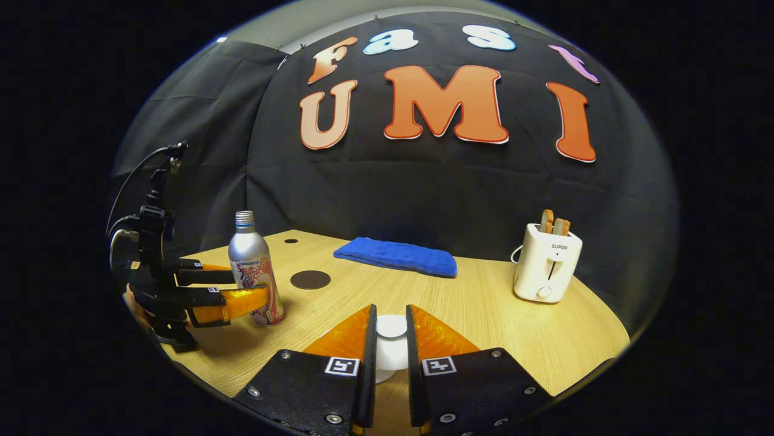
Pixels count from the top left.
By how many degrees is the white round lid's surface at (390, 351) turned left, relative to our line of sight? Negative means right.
3
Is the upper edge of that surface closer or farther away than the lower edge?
Farther away.
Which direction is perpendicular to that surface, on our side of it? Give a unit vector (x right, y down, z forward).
x=-0.06, y=-0.90, z=-0.43
